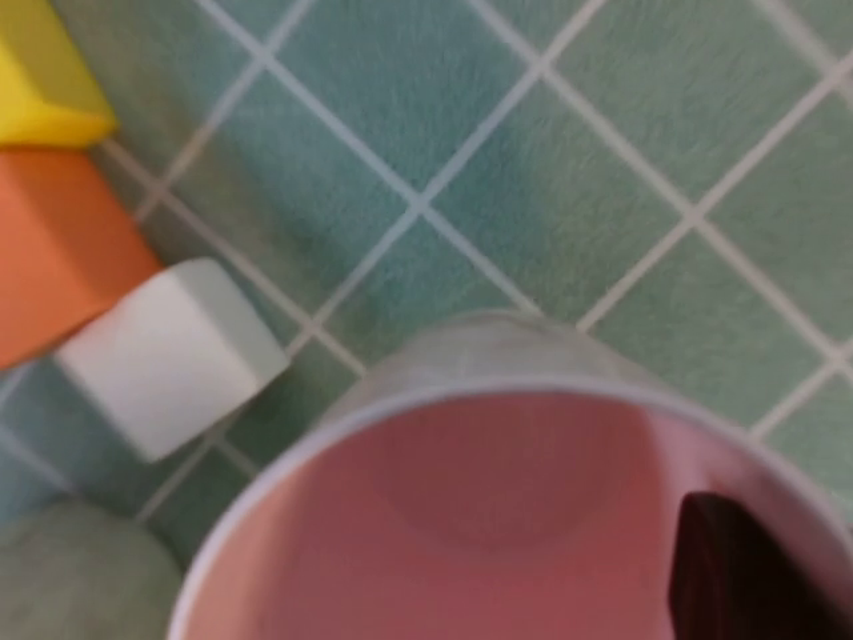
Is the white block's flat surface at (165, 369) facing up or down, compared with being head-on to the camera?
down
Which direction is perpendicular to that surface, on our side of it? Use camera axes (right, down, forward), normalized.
(-0.06, 0.25, -0.97)
